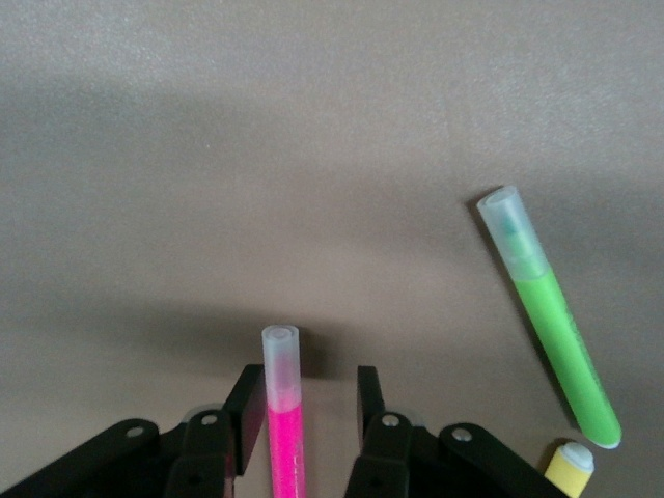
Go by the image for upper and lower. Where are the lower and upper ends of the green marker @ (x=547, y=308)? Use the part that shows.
(x=610, y=448) and (x=495, y=191)
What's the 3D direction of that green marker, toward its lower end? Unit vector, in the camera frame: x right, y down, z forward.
x=0.50, y=0.83, z=0.25
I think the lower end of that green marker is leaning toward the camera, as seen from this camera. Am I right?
no
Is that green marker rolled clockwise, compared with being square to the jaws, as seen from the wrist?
no
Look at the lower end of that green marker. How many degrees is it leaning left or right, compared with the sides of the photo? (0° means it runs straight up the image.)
right by 24°
